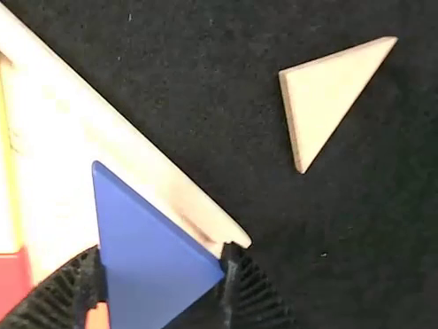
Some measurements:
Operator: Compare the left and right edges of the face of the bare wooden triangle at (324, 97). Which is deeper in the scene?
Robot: Right.
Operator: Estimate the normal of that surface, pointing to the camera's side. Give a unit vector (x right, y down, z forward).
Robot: x=0.20, y=0.26, z=-0.94
